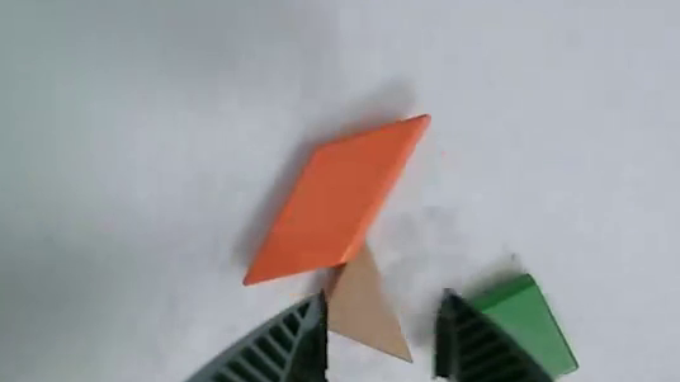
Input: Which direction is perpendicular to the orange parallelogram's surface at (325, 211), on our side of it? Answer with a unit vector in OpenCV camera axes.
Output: [-0.61, -0.34, -0.72]
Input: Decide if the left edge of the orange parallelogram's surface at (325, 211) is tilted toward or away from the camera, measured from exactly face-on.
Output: away from the camera
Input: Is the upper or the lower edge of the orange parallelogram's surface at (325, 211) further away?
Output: the upper edge
